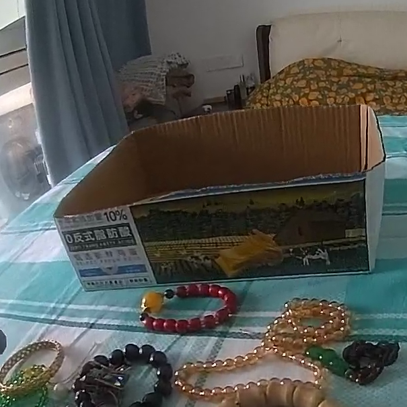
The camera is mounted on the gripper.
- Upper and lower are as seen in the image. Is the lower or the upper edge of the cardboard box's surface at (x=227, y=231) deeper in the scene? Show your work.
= Normal (right, down, forward): (-0.25, 0.45, -0.85)
Result: lower
